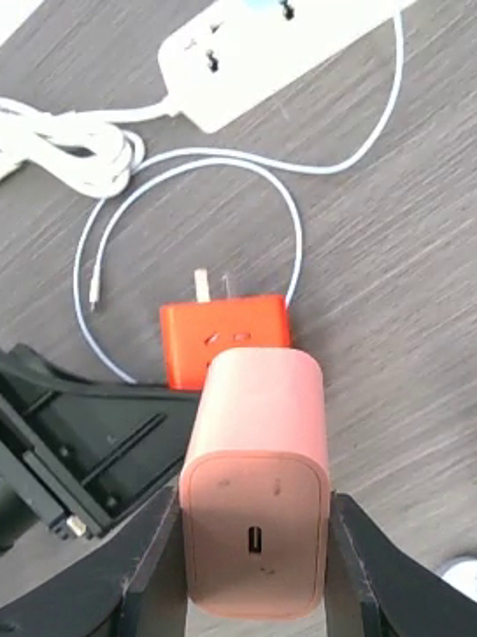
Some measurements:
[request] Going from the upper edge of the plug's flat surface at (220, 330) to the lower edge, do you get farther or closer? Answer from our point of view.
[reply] Closer
